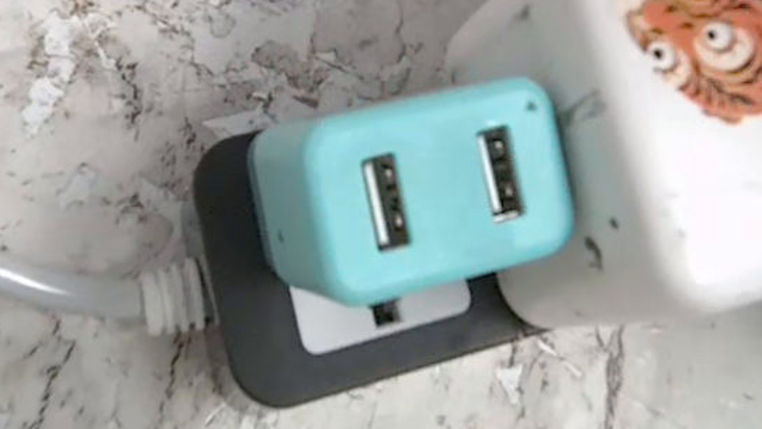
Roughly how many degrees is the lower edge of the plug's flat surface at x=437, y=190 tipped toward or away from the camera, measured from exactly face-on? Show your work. Normal (right, down, forward): (0.24, 0.03, -0.97)
Result: 0°
